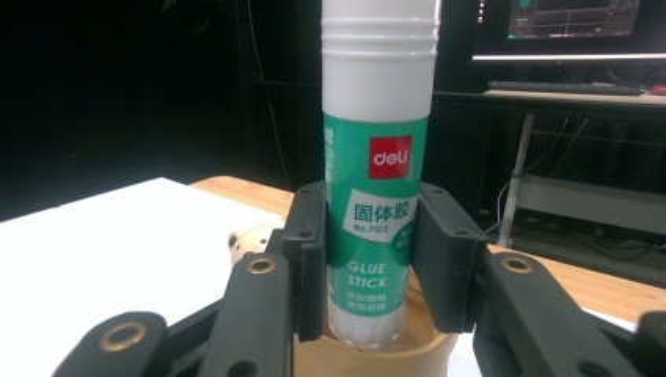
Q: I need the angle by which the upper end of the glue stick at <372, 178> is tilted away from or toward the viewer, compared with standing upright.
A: toward by 1 deg
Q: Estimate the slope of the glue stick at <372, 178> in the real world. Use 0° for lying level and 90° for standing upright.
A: 88 deg
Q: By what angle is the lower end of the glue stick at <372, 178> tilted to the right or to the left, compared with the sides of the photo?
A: left by 2 deg
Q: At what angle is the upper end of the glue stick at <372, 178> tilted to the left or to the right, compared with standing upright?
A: left by 1 deg
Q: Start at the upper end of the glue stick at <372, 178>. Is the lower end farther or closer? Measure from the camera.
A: farther
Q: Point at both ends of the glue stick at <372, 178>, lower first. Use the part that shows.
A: <365, 349> and <379, 0>
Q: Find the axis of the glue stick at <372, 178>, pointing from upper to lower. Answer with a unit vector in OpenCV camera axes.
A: [0.01, 0.93, 0.36]
